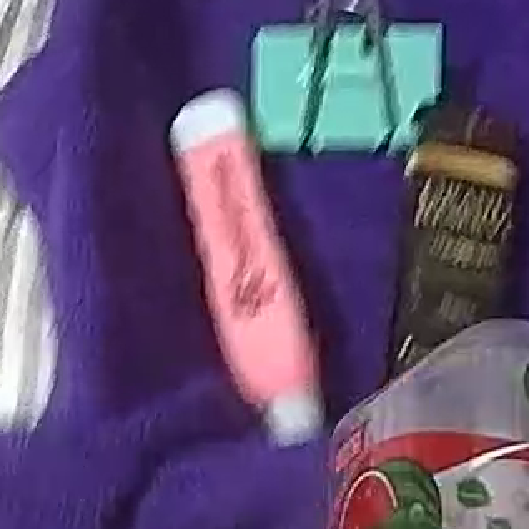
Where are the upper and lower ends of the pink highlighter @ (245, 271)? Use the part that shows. (196, 95) and (298, 446)
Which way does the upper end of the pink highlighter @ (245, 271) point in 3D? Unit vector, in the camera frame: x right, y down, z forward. x=-0.24, y=-0.78, z=0.58
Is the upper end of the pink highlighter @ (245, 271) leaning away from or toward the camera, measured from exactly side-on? away
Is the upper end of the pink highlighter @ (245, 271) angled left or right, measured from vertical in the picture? left
